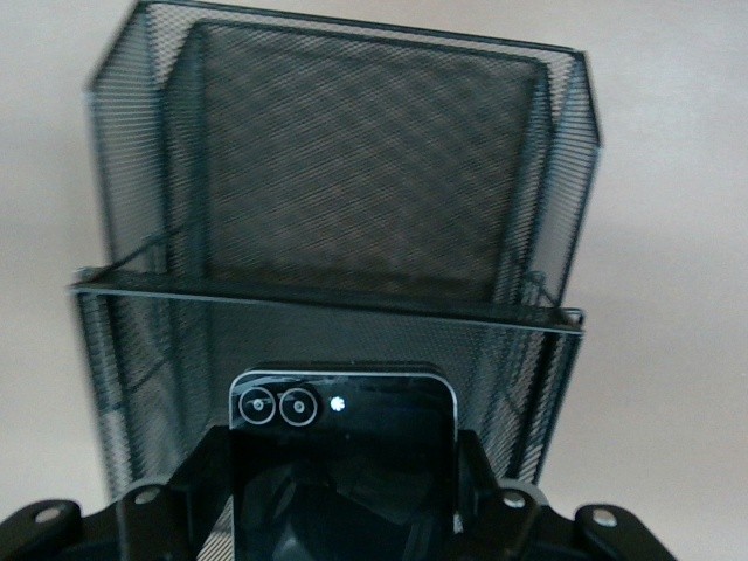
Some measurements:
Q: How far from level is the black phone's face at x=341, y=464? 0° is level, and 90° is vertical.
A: 20 degrees
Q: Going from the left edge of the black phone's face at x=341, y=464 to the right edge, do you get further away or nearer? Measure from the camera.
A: Nearer
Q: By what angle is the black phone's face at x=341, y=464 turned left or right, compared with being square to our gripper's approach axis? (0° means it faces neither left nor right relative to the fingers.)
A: 4 degrees left
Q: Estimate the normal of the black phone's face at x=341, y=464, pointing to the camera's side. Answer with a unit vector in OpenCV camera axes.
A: (-0.07, 0.03, -1.00)
